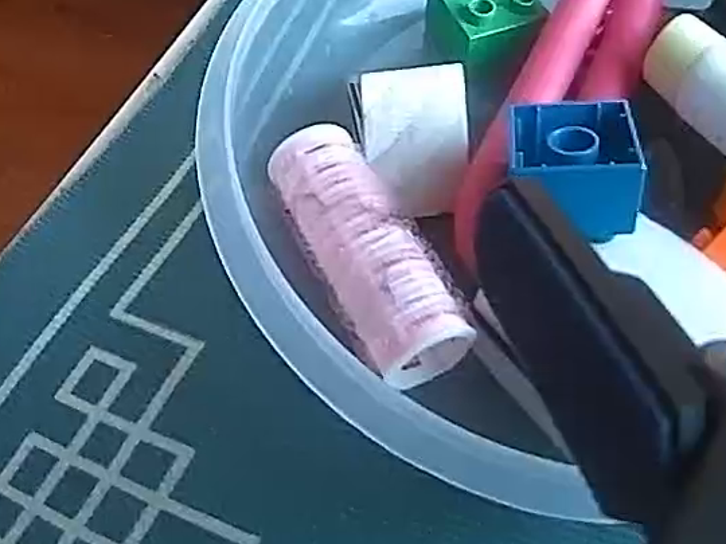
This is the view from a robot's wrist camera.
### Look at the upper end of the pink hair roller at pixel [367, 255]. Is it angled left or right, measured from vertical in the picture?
left

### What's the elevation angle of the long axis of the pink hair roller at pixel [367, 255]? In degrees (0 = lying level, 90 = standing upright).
3°

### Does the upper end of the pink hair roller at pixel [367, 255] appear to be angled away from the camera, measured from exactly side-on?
yes

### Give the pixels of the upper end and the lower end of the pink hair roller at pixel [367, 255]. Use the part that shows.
[295, 134] and [439, 376]

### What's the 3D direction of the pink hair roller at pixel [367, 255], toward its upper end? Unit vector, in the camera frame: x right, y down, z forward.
[-0.45, -0.77, 0.45]

